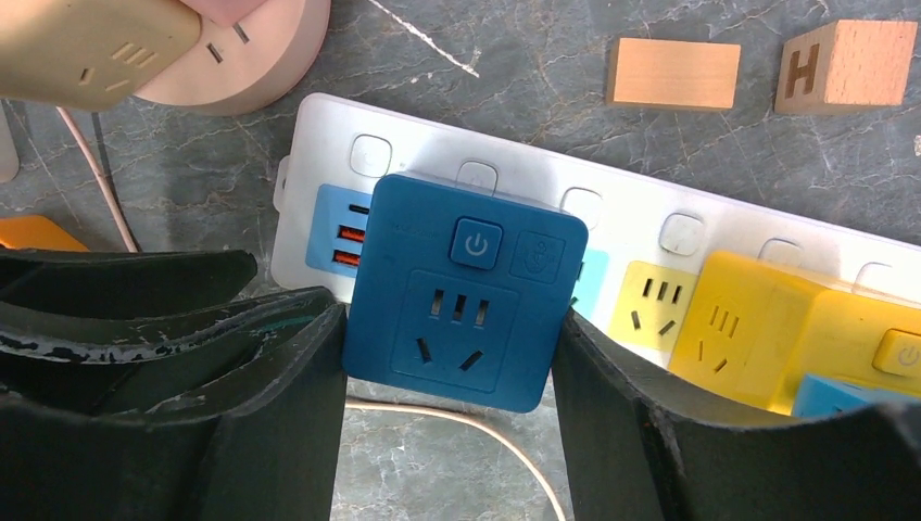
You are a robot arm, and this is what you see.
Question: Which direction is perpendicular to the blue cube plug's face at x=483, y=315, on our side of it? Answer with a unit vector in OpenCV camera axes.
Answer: x=0.01, y=0.18, z=-0.98

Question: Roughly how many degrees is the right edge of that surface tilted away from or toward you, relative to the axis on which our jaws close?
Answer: 0 degrees

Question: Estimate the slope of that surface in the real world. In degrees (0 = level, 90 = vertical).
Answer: 0 degrees

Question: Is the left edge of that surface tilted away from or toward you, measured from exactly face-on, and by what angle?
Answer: 3 degrees toward me

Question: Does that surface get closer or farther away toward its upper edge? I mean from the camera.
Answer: closer

